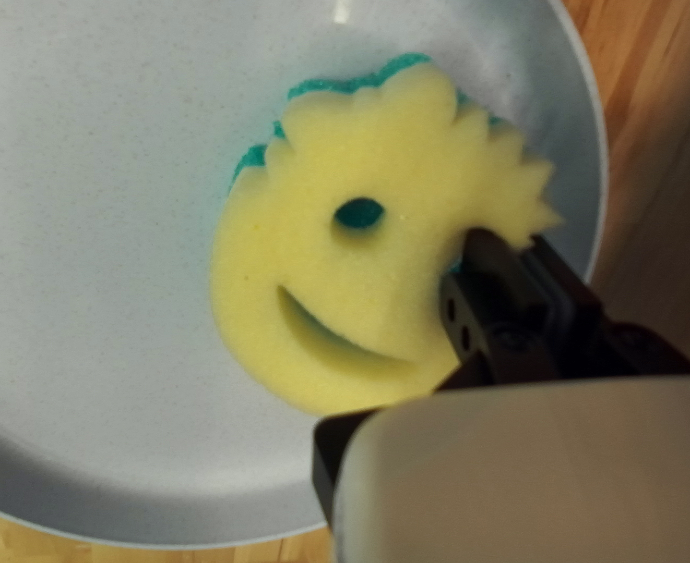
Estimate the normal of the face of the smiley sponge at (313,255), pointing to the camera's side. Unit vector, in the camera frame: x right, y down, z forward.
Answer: x=0.10, y=0.41, z=-0.90
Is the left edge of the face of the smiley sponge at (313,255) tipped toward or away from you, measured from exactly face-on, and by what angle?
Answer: 3 deg toward me.
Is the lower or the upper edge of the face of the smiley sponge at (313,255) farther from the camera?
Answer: The lower edge.
